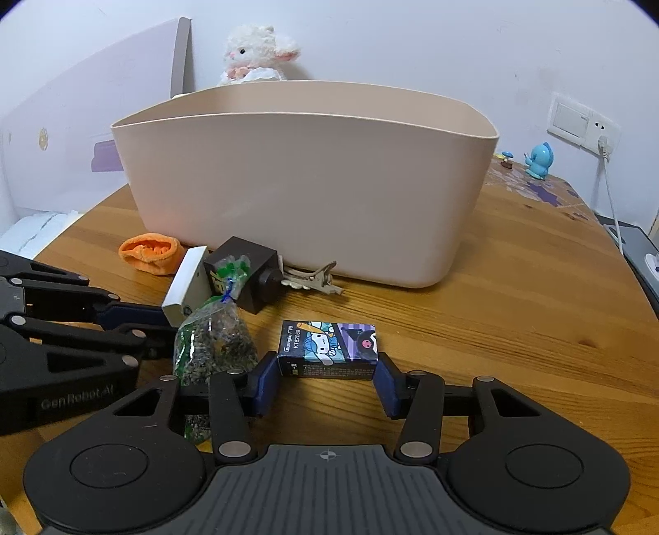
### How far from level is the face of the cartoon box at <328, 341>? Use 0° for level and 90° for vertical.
1 degree

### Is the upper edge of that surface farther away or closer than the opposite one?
farther away

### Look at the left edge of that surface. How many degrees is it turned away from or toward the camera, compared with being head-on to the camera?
toward by 1 degree

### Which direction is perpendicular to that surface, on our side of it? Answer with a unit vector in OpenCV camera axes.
[0.02, -0.76, -0.65]

